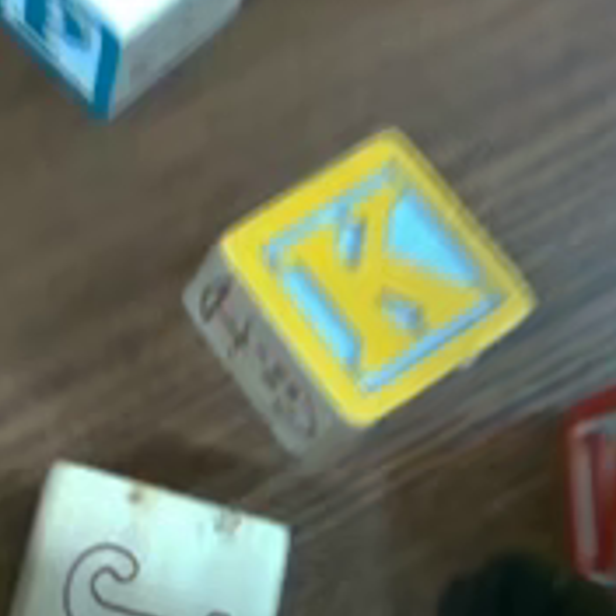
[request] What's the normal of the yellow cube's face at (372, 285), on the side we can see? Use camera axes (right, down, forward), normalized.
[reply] [0.23, -0.22, -0.95]
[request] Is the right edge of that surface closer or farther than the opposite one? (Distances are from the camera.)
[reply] farther
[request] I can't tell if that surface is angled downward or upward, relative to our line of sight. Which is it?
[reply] upward
